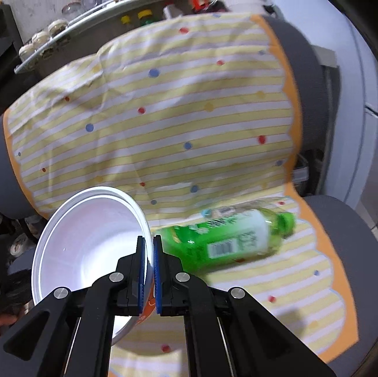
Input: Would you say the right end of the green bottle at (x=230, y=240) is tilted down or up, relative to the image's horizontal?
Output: up
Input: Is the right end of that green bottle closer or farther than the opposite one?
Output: farther
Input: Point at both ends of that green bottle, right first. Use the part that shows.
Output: (x=295, y=220) and (x=161, y=253)
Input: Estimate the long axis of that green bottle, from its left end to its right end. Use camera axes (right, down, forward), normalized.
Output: (0.98, -0.18, 0.12)
